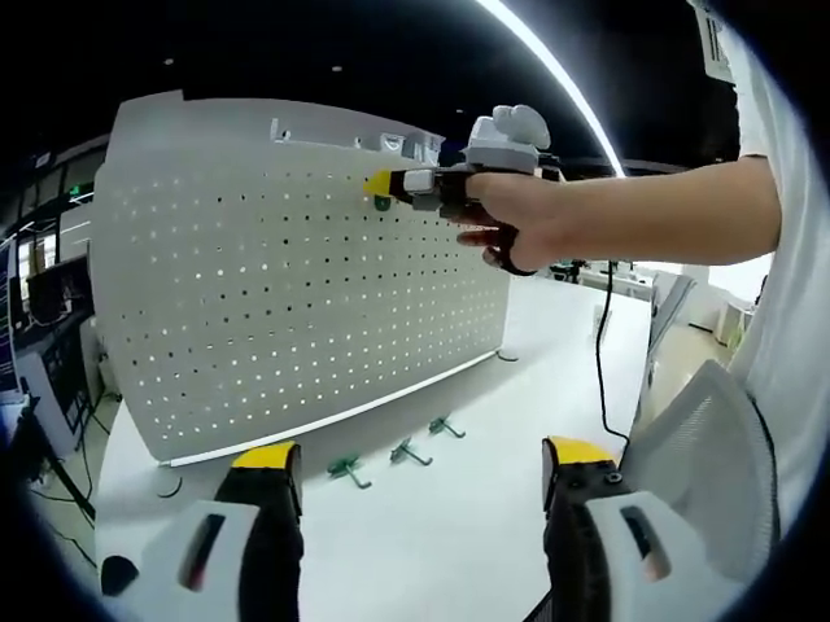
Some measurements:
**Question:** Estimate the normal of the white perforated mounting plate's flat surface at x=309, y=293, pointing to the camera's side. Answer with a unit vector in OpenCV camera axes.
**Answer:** [0.65, 0.23, -0.73]

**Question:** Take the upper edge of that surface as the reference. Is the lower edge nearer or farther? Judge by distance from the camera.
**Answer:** farther

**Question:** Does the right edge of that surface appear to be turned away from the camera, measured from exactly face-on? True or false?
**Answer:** true

